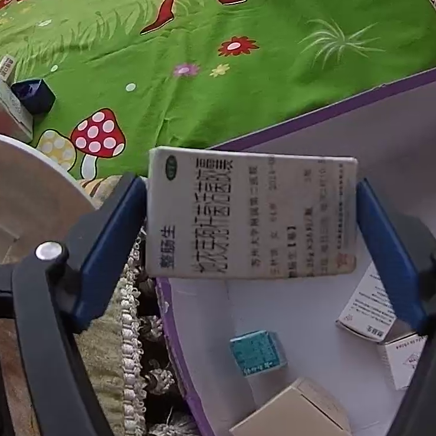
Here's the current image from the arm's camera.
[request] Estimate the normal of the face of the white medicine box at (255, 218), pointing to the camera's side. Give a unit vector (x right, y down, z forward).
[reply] (0.14, 0.23, -0.96)
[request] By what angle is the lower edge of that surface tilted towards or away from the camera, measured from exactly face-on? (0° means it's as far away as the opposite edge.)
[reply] away by 13°
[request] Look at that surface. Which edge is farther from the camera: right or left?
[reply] right
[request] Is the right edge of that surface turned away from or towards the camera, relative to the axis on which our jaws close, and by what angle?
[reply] away by 13°
